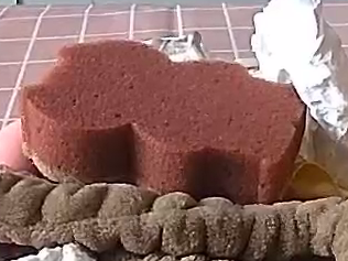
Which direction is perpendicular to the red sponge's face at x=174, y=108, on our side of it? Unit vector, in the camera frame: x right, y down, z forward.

[-0.06, -0.76, -0.65]

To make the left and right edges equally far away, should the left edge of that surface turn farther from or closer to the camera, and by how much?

turn it 5° closer to the camera

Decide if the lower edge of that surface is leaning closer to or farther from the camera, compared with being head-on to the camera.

closer to the camera

